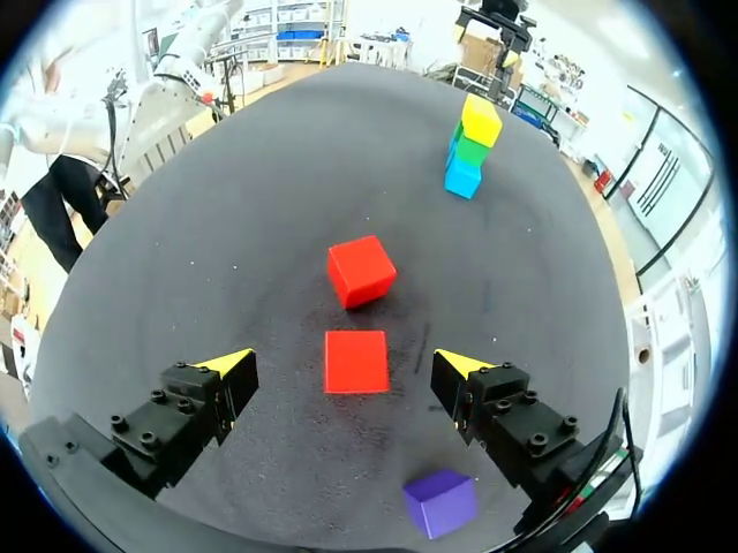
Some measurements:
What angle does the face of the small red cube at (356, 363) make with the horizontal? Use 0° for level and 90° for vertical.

1 deg

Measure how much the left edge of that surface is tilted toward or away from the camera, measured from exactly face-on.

7 deg toward

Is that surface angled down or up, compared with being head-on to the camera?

up

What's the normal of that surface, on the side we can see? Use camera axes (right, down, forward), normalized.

(0.17, -0.48, -0.86)

